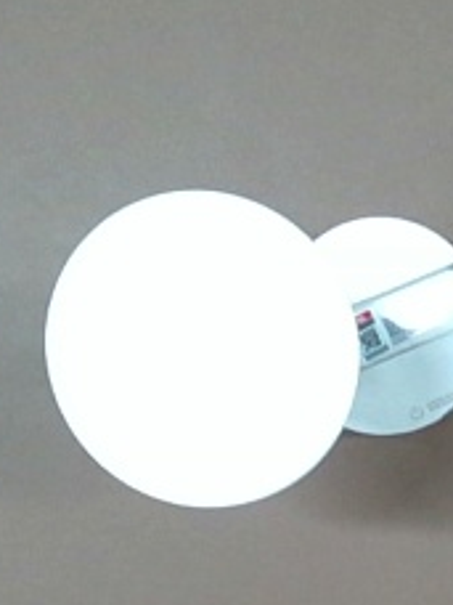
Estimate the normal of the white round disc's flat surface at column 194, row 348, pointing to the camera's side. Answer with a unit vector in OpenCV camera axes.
x=-0.16, y=-0.11, z=-0.98
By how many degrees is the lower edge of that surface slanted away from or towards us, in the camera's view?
4° towards
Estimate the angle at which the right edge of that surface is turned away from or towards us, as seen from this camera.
11° towards
